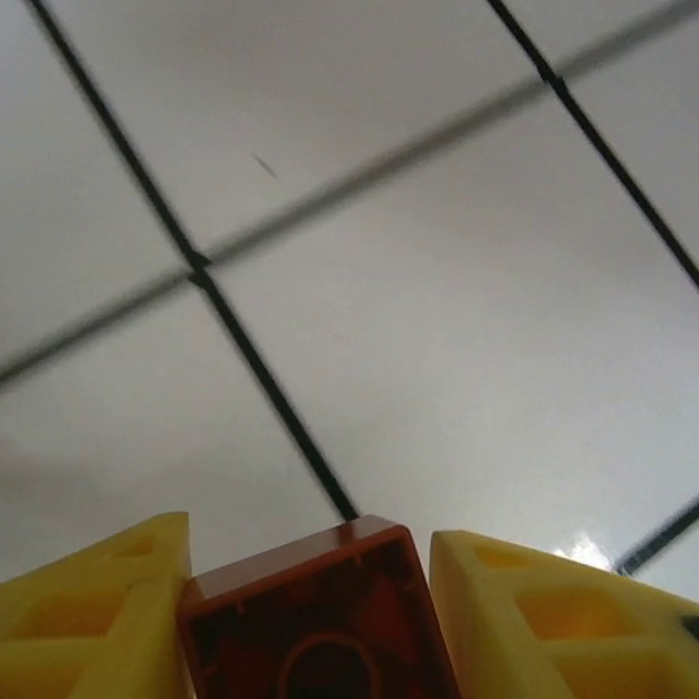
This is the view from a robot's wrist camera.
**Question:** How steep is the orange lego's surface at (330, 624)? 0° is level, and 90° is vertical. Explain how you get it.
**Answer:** Normal (right, down, forward): [0.20, -0.16, -0.97]
Up: [0.18, -0.19, -0.96]
Result: 2 degrees

